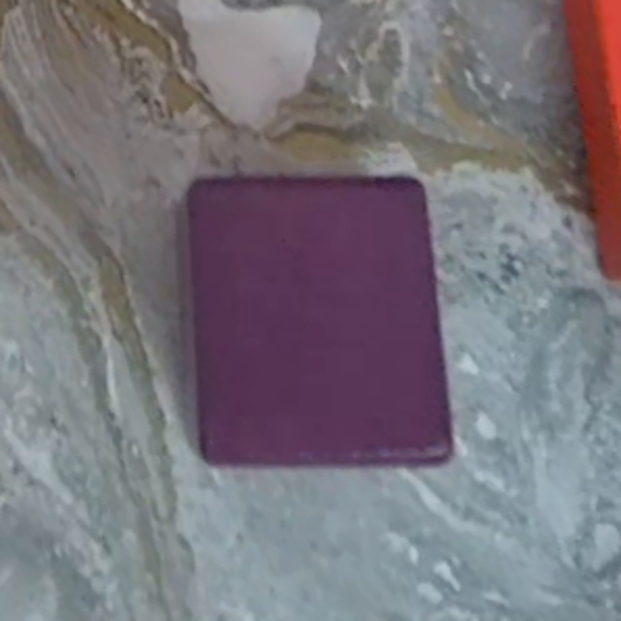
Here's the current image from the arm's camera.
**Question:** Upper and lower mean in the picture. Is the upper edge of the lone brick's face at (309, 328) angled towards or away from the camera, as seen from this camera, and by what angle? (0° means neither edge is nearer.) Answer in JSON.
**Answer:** {"direction": "away", "degrees": 1}

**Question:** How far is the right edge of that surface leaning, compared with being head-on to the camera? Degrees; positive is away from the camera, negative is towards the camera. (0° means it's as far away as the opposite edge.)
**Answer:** 7

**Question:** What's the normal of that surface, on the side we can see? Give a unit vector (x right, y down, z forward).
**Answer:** [0.12, -0.03, -0.99]

